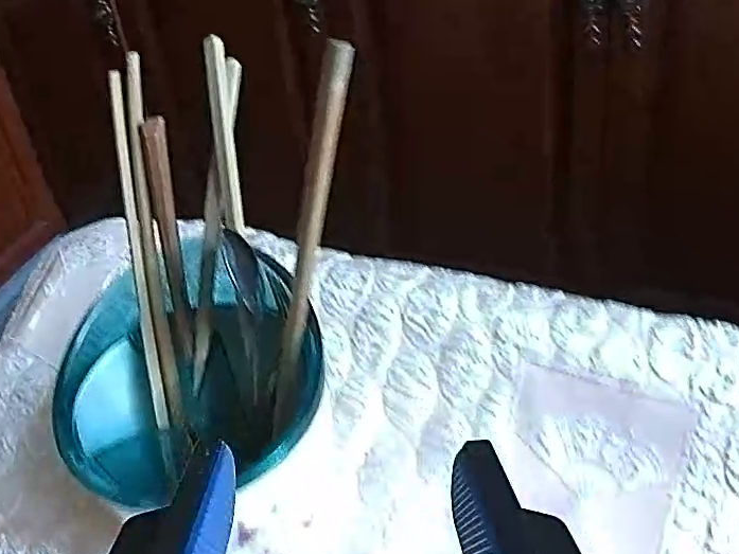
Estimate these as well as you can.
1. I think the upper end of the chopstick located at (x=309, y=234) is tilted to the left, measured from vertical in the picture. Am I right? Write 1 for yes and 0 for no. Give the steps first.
Ends: upper (x=342, y=40); lower (x=278, y=429)
Result: 0
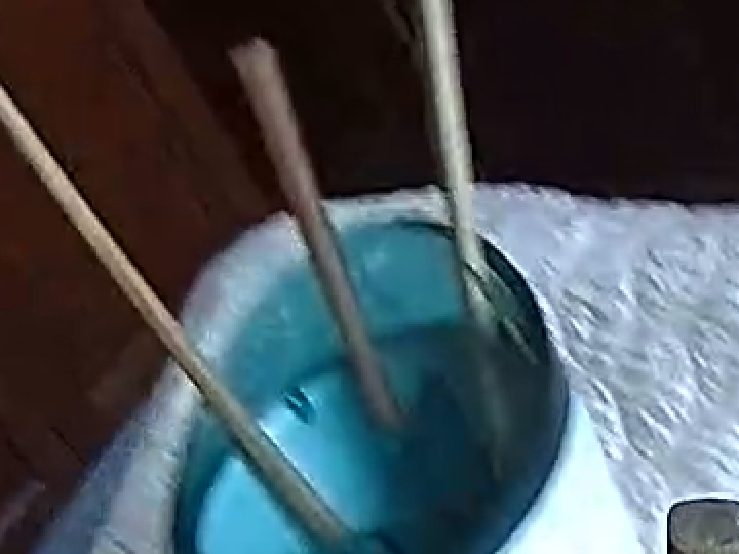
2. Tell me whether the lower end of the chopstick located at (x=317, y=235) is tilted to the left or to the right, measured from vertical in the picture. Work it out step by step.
Ends: lower (x=390, y=429); upper (x=250, y=40)
Result: Right
